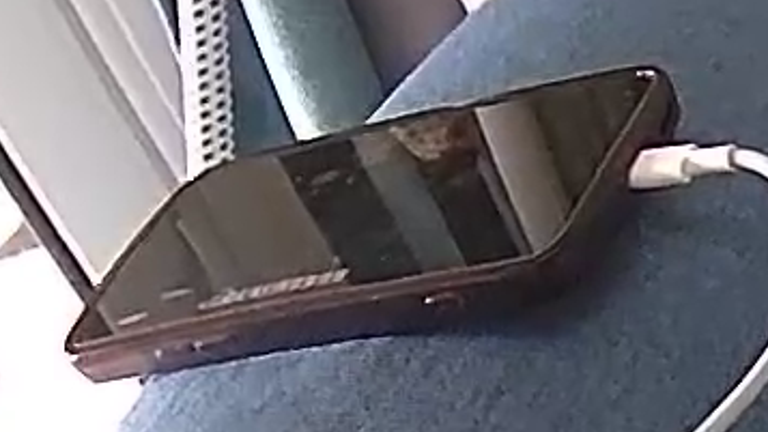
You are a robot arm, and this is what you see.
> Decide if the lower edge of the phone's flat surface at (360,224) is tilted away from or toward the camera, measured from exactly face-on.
toward
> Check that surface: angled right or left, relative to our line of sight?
left
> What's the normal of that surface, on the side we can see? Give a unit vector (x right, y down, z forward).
(-0.47, -0.77, -0.43)
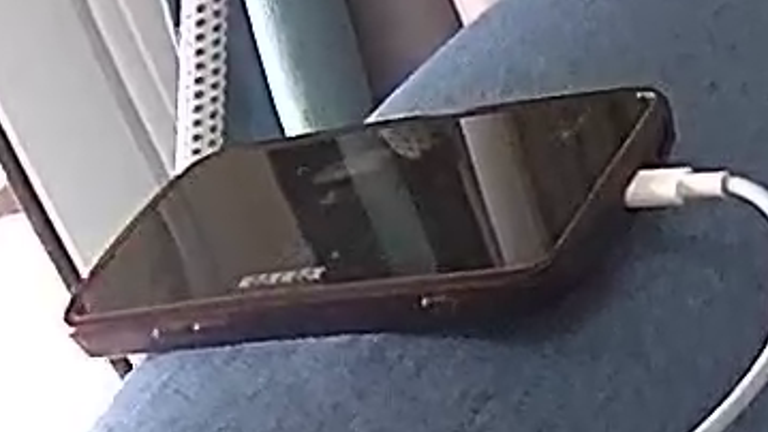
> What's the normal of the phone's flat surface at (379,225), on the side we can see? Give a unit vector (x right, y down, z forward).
(-0.39, -0.81, -0.44)
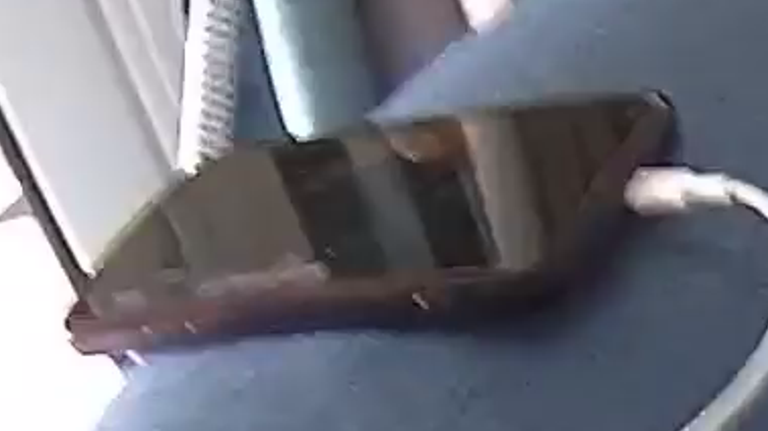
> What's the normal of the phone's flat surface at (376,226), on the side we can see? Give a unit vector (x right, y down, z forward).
(-0.38, -0.81, -0.44)
